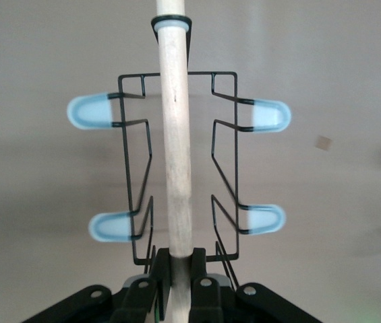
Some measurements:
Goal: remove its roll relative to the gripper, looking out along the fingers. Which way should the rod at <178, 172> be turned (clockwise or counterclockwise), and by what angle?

0 deg

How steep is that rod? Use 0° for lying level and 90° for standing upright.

4 deg

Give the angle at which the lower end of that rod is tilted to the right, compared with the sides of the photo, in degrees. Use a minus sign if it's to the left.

2

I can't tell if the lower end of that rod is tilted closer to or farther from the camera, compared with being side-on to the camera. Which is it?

farther from the camera

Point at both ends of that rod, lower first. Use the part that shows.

<184, 322> and <172, 25>

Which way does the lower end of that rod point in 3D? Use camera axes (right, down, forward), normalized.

x=0.03, y=0.99, z=0.14

